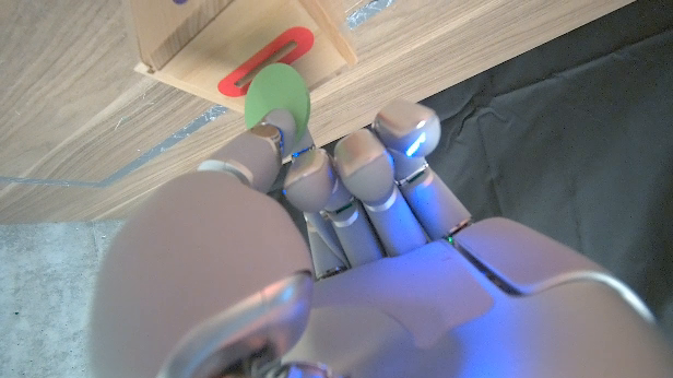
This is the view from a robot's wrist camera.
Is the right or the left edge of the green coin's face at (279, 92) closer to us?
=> The right edge.
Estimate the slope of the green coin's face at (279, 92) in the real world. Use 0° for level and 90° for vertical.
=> 85°.
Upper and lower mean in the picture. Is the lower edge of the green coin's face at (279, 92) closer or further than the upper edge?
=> Closer.
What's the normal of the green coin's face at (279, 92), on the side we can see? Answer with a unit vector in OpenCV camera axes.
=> x=-0.47, y=-0.12, z=-0.88
